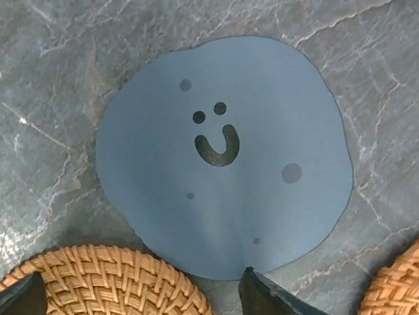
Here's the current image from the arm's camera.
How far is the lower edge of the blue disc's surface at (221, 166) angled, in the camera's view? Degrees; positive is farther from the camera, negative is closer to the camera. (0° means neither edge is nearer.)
5
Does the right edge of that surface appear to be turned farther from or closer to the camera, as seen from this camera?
Farther.
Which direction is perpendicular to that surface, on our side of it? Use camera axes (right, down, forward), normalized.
(0.14, 0.06, -0.99)
